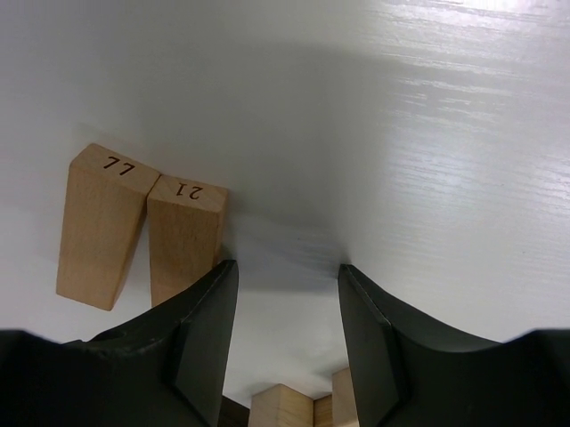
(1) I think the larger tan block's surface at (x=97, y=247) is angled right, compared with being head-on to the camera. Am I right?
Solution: nope
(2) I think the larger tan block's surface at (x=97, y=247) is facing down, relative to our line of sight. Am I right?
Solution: yep
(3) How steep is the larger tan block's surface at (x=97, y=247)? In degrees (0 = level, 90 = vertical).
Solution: 1 degree
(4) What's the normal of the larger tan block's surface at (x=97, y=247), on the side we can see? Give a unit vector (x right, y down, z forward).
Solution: (-0.08, 0.61, -0.79)
